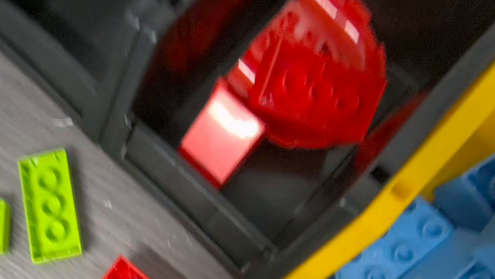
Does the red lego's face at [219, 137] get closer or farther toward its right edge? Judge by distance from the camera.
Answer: closer
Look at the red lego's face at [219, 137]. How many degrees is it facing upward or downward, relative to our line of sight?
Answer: 1° downward
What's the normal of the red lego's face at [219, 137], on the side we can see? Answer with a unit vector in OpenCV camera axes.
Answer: (-0.20, 0.02, -0.98)
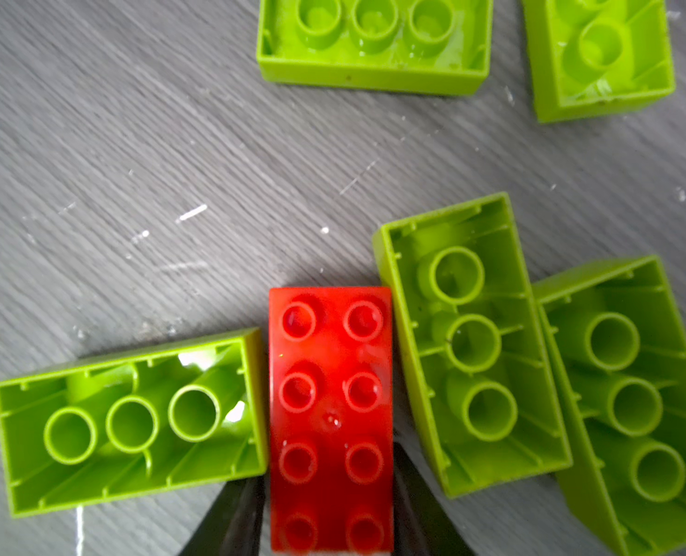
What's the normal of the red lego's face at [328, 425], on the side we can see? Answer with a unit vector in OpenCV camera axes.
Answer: (0.04, -0.04, -1.00)
